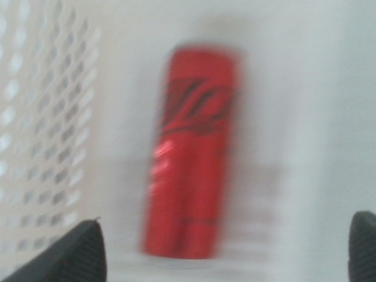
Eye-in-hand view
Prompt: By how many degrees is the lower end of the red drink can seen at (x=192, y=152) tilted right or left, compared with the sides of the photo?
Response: 7 degrees left.

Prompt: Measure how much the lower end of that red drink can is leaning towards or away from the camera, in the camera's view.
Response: 2 degrees towards.

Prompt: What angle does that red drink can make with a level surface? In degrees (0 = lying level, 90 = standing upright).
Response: 1 degree.

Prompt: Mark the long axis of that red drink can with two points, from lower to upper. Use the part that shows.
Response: (x=179, y=258) and (x=205, y=49)

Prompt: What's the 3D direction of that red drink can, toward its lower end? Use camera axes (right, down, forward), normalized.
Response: x=-0.13, y=0.99, z=-0.07

